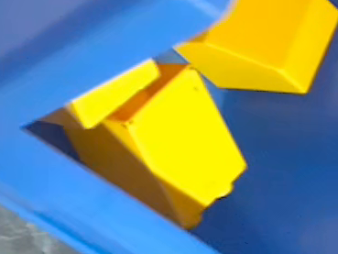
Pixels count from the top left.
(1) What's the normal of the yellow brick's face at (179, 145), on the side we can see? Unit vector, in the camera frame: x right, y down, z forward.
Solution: x=0.72, y=0.12, z=-0.69
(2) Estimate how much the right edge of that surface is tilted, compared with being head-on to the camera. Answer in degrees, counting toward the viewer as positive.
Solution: -47
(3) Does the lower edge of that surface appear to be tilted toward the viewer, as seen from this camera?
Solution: no
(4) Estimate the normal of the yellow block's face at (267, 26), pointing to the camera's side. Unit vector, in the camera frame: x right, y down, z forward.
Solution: x=0.21, y=-0.19, z=-0.96
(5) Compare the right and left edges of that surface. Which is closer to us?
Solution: left
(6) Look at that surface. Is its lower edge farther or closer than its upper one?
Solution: closer
